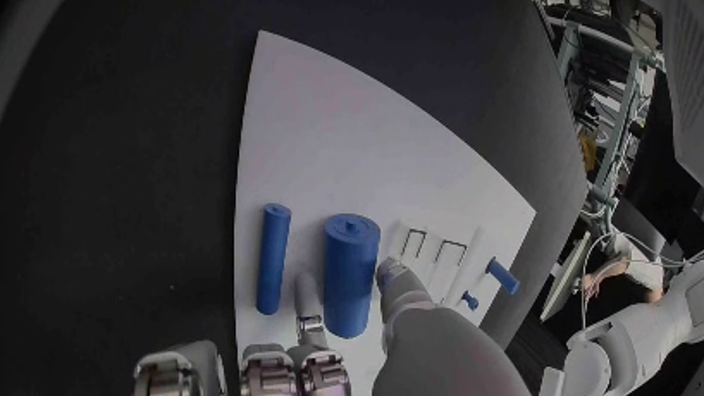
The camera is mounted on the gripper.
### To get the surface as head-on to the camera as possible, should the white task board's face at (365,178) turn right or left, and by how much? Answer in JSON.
{"turn": "left", "degrees": 32}

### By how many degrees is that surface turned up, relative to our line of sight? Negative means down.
-16

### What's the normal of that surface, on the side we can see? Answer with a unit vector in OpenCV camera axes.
[0.47, 0.29, -0.83]

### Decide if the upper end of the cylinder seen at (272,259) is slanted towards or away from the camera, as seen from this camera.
towards

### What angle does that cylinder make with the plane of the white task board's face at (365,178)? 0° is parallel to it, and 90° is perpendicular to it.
5 degrees

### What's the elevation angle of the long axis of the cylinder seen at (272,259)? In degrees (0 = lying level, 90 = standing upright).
5 degrees

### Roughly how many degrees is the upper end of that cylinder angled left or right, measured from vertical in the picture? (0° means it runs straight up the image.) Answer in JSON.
{"direction": "right", "degrees": 6}

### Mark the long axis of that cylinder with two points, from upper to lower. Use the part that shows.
(279,204) and (267,314)

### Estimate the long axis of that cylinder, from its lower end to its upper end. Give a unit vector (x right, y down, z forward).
[0.31, -0.92, -0.24]

